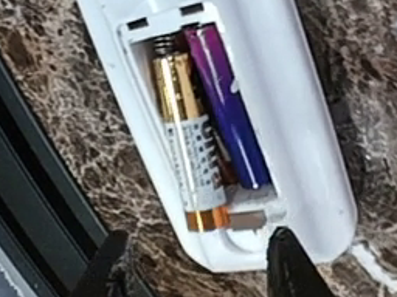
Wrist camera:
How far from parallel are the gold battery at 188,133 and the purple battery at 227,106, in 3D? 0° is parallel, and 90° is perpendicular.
12 deg
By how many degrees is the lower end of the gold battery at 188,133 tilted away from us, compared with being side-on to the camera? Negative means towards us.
11
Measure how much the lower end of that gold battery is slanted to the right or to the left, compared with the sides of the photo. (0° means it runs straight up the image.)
14 deg right
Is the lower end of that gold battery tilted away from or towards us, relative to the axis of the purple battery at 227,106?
towards
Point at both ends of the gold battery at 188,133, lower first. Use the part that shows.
213,230 and 164,36
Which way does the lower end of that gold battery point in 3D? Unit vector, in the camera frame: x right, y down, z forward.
[0.24, 0.95, 0.22]
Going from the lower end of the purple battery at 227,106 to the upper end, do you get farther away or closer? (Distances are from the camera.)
closer
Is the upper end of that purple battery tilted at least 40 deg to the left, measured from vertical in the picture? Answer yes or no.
no
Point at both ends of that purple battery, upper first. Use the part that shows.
197,24 and 257,187
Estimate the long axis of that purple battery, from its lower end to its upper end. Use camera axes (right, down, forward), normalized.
[-0.34, -0.86, -0.38]
